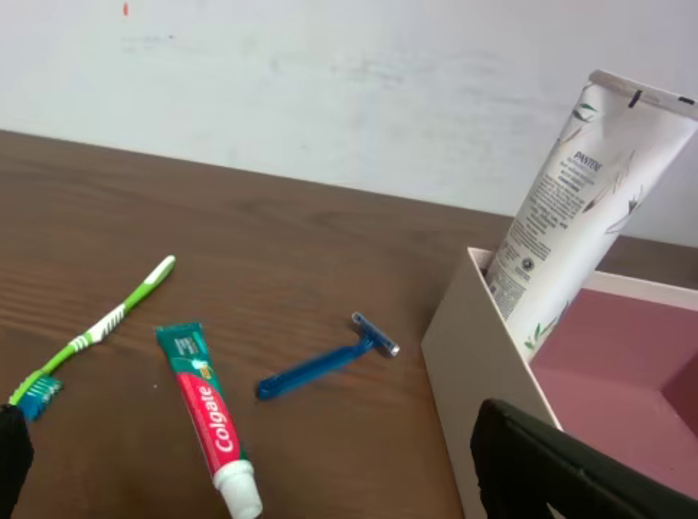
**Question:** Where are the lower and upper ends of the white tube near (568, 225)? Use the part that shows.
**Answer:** (495, 343) and (658, 82)

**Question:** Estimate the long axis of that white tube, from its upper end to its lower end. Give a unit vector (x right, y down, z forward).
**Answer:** [-0.33, 0.86, 0.39]

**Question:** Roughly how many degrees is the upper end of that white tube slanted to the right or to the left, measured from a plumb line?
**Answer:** Right by 1 deg

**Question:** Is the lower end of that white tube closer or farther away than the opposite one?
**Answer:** Farther away

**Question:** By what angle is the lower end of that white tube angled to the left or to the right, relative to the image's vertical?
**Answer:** Left by 32 deg

